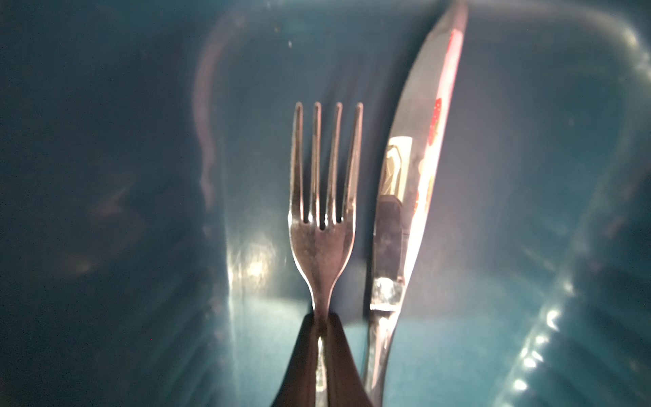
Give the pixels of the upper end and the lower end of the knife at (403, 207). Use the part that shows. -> (444, 2) and (364, 401)
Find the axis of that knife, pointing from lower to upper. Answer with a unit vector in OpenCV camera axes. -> (0.08, -0.93, -0.36)
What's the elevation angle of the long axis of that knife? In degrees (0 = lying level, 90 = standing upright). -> 0°
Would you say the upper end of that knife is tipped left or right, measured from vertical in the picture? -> right
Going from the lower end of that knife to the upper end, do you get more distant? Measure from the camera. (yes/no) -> no
